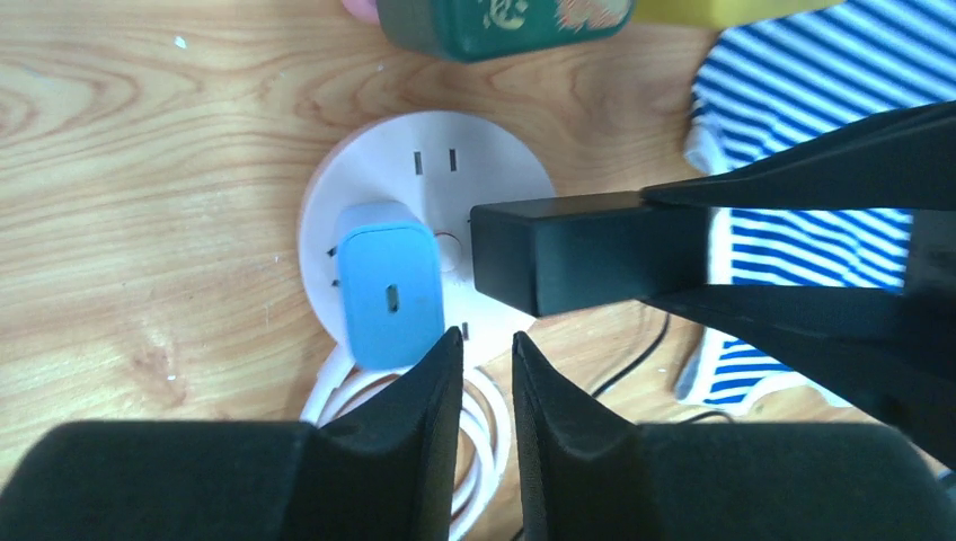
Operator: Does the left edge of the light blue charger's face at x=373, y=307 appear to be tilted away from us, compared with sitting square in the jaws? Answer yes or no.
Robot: no
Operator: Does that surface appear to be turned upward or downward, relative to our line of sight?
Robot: down
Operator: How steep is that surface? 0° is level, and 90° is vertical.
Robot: 3°
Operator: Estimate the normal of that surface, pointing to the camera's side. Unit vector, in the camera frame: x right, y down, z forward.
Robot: x=0.32, y=0.23, z=-0.92
